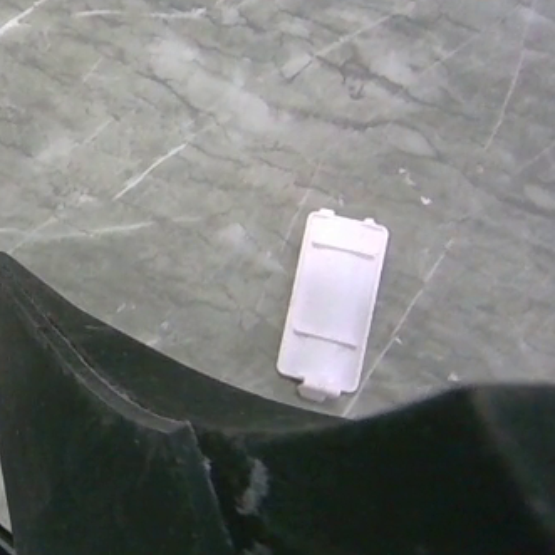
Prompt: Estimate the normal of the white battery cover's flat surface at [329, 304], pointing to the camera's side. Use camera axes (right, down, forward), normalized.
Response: [0.21, -0.04, -0.98]

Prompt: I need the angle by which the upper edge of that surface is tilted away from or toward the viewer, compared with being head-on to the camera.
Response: 0°

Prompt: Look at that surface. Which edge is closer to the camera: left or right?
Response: left

